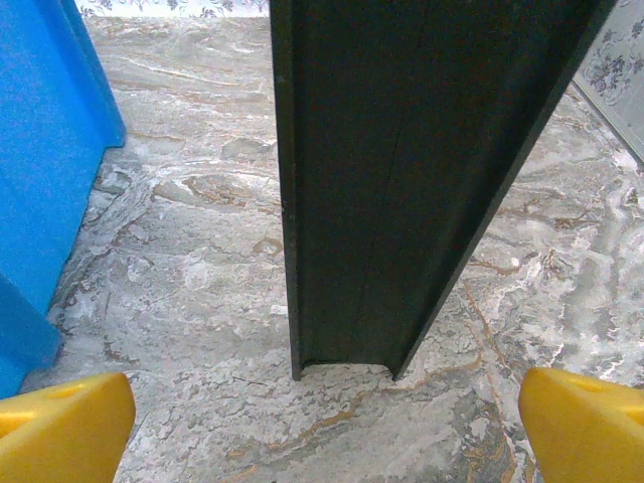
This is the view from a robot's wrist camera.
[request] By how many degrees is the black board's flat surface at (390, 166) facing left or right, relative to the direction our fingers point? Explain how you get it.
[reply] Normal (right, down, forward): (-0.02, 0.77, -0.64)
Fingers: (0.00, -0.42, 0.91)
Result: Left by 2 deg.
